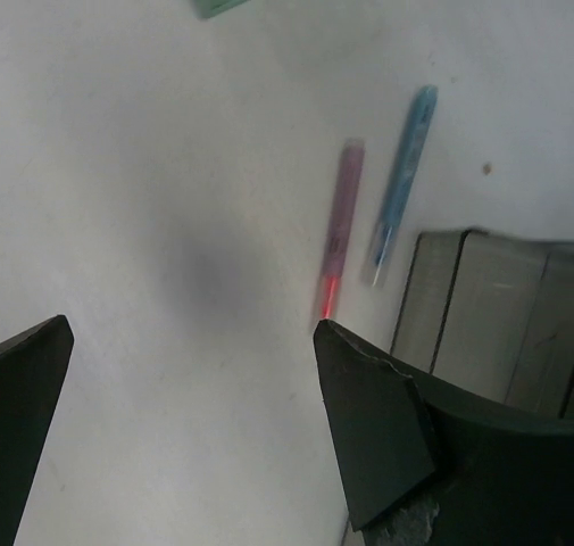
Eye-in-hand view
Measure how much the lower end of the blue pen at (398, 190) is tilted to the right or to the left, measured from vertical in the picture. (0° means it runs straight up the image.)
17° left
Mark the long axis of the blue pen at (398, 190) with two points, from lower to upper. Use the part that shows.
(369, 284) and (430, 85)
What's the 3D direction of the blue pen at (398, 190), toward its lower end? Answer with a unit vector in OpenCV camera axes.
x=-0.27, y=0.96, z=0.09
